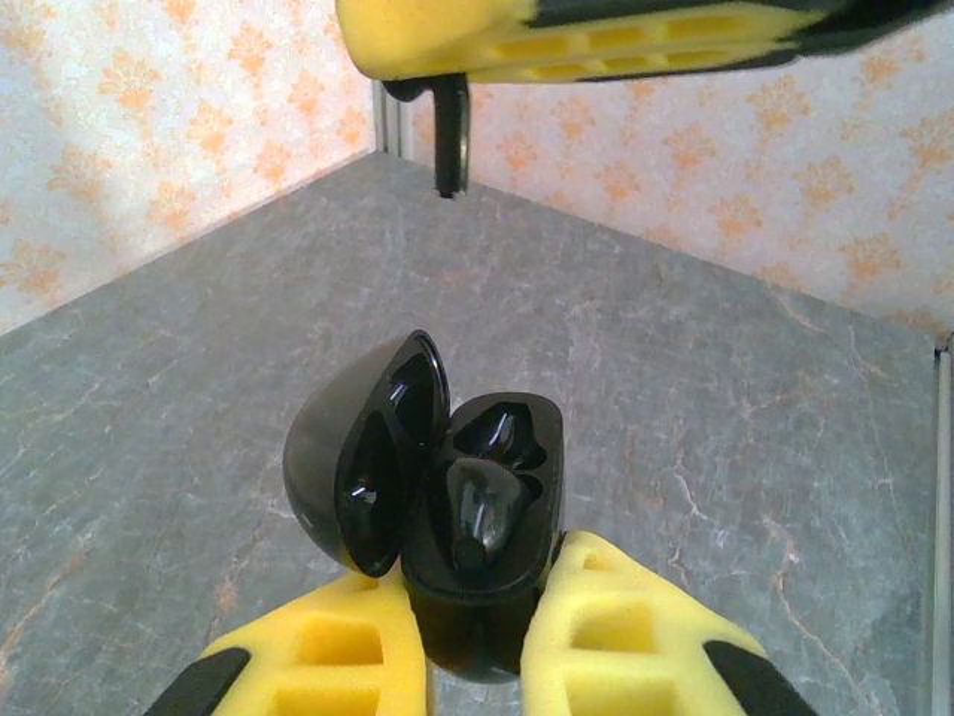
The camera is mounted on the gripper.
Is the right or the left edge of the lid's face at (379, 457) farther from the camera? right
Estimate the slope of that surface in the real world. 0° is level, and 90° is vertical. 65 degrees
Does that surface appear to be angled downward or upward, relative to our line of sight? up
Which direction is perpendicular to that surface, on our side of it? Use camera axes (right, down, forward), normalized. [0.92, -0.18, -0.34]
